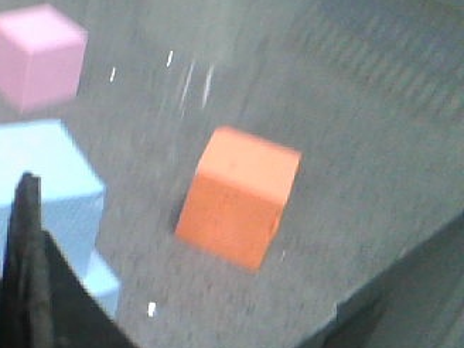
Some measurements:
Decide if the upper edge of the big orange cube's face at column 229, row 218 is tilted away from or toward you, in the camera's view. Toward me
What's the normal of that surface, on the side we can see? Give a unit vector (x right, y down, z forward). [-0.23, 0.50, -0.84]
